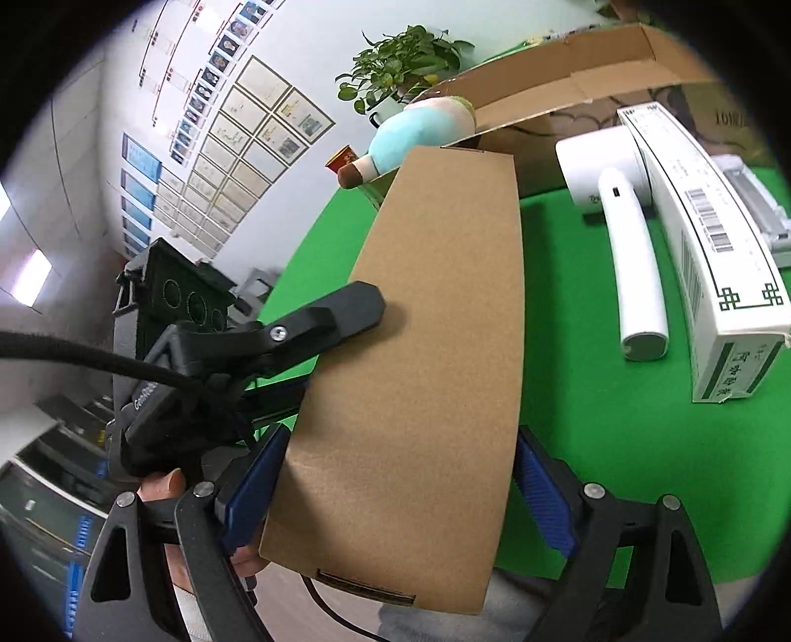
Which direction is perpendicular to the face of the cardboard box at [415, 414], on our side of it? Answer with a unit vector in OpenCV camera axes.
[-0.06, -0.52, -0.85]
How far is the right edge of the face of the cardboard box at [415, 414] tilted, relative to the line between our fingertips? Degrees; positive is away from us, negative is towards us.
-3
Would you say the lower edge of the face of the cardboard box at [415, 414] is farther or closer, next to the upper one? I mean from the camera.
Closer
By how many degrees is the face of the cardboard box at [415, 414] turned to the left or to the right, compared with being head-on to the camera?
0 degrees
